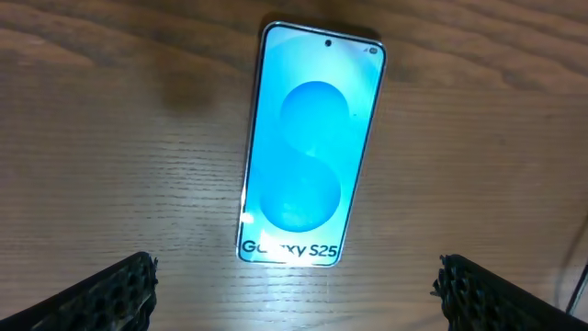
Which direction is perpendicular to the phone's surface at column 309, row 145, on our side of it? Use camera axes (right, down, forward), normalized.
(0.14, 0.32, -0.94)
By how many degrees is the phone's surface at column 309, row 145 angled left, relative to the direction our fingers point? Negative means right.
-9
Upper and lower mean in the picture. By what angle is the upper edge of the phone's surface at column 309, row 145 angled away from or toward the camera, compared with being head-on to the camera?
Toward the camera by 15°
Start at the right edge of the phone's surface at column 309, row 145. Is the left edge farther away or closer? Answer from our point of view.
Closer
